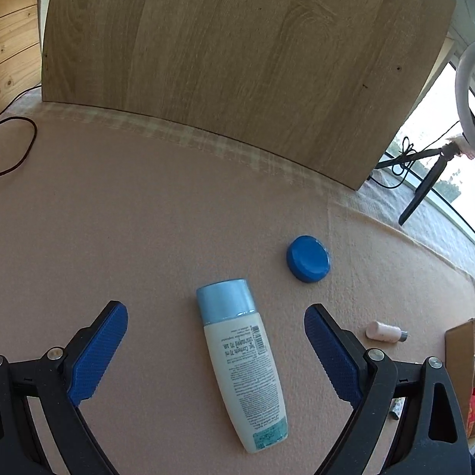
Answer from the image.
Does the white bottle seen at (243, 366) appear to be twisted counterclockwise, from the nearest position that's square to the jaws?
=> Yep
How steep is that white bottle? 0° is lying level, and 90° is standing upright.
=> 4°
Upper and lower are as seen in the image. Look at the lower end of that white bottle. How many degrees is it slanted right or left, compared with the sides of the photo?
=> 17° right
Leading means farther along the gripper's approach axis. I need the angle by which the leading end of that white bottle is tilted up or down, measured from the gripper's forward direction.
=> 52° up
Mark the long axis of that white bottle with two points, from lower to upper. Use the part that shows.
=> (268, 448) and (218, 282)
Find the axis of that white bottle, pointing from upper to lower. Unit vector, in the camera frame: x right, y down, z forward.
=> [0.29, 0.89, -0.34]
